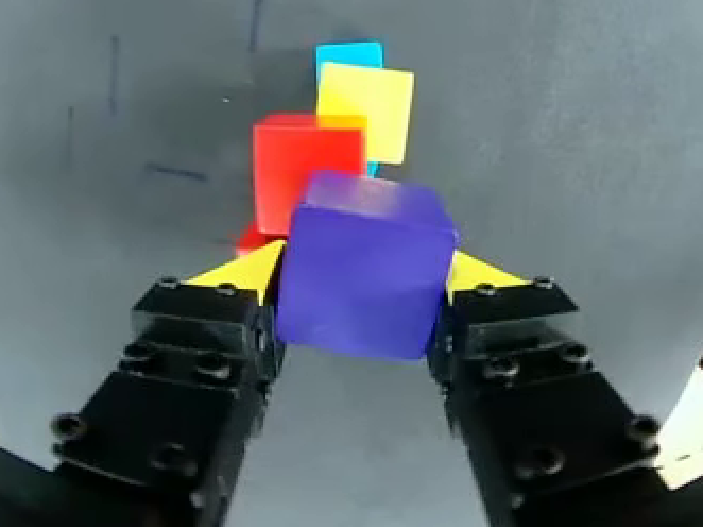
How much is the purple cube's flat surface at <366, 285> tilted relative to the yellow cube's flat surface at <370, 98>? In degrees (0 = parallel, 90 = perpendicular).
3 degrees
